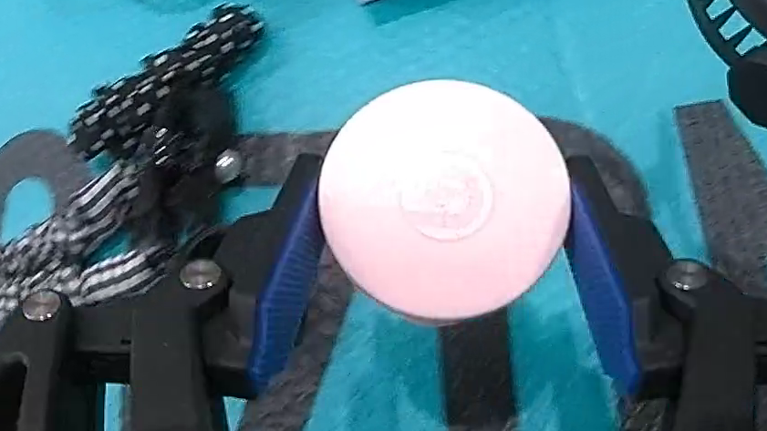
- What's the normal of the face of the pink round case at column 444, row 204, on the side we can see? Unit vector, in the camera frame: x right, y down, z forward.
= x=-0.06, y=-0.20, z=-0.98
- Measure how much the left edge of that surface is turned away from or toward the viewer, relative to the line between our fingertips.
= toward the viewer by 2 degrees
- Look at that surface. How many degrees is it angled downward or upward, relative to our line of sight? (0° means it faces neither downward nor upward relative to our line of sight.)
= upward by 13 degrees
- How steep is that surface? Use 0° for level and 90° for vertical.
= 5 degrees
